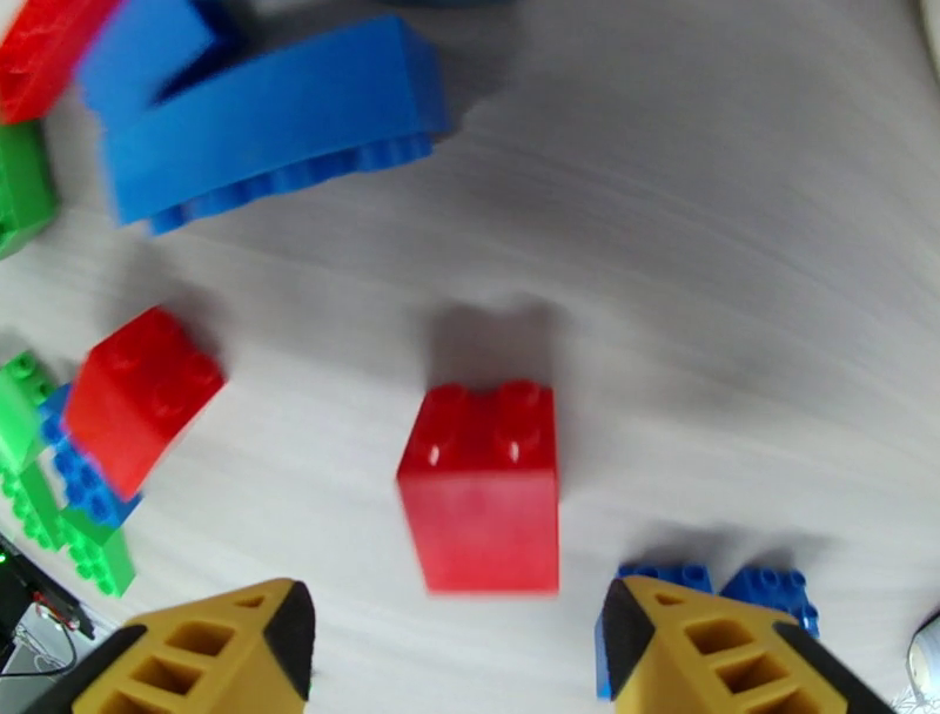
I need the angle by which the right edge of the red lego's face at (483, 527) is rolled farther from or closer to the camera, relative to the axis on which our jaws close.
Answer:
Closer by 6°.
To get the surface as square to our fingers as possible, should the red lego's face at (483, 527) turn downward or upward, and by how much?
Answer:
Turn it down by 2°.
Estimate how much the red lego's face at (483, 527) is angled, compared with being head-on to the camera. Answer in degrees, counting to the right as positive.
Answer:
-6
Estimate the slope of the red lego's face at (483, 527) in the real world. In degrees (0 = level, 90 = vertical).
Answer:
2°.
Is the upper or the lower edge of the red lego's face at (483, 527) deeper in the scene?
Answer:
Lower.
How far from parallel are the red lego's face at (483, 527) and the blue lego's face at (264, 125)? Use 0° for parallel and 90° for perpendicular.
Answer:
3°.
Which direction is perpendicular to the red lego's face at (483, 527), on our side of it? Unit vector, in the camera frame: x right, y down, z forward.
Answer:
(-0.10, 0.41, -0.90)
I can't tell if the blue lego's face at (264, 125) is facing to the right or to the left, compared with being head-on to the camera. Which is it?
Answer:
Left.
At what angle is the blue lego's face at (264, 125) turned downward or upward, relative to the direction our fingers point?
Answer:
Down by 1°.
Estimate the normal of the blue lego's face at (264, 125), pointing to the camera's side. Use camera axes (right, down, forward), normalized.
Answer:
(-0.12, 0.46, -0.88)
